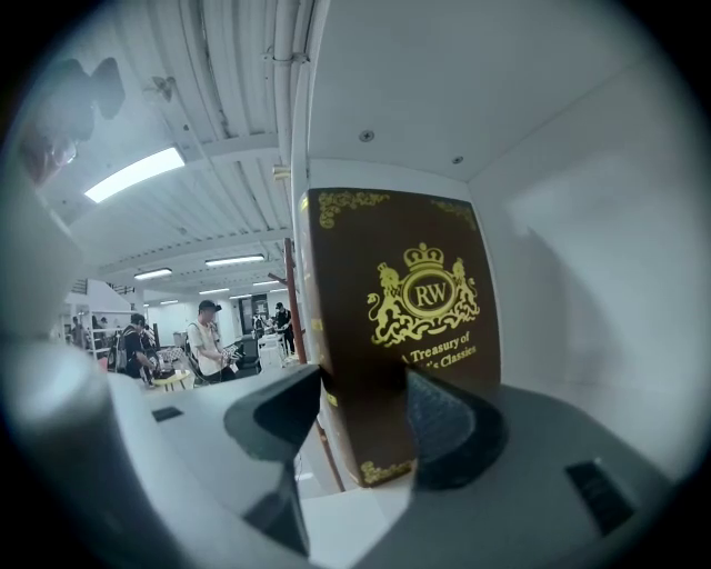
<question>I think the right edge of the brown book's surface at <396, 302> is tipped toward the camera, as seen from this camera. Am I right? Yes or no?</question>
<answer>no</answer>
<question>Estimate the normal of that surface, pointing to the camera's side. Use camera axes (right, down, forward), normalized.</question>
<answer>x=0.20, y=-0.09, z=-0.98</answer>
